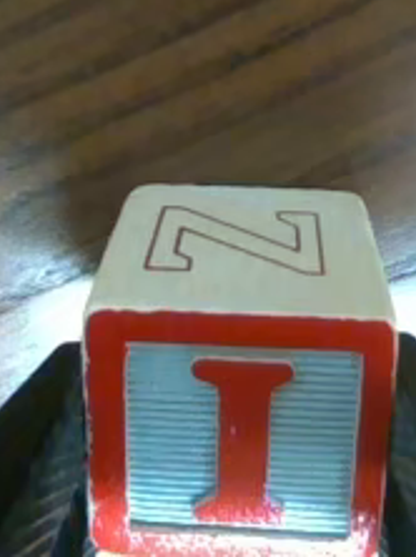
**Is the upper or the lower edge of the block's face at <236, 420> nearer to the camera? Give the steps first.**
Normal (right, down, forward): (-0.04, 0.40, -0.92)
Result: the upper edge

